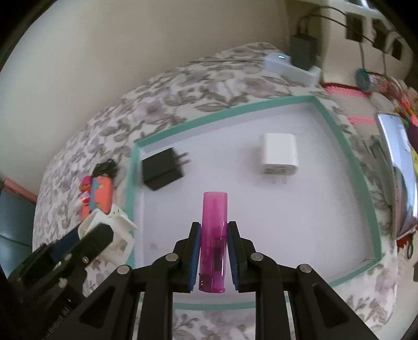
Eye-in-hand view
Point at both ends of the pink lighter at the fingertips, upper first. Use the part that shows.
<214, 191> and <211, 292>
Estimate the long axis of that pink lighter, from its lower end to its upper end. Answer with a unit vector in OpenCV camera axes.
x=0.03, y=-0.91, z=0.42
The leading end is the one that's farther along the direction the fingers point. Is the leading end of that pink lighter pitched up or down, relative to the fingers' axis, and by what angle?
Up by 56°.
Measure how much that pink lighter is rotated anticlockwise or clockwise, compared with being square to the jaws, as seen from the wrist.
Clockwise by 2°.
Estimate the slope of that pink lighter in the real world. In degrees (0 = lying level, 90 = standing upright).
2°.
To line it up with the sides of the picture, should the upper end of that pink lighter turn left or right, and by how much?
Turn it left by 2°.
